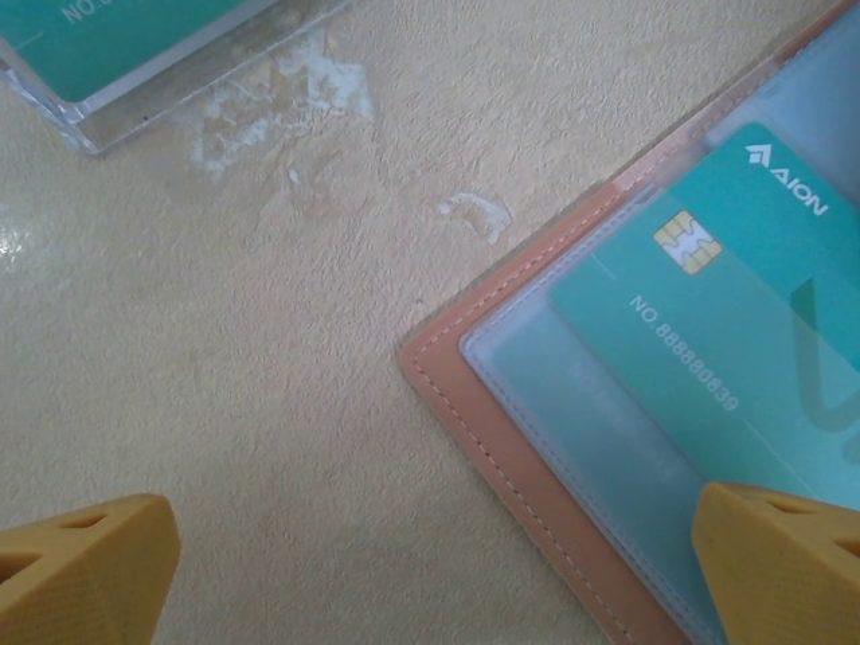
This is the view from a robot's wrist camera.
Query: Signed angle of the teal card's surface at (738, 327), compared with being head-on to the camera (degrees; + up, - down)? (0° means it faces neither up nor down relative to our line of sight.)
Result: 4
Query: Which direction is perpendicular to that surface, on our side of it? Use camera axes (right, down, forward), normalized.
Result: x=-0.07, y=-0.07, z=-1.00
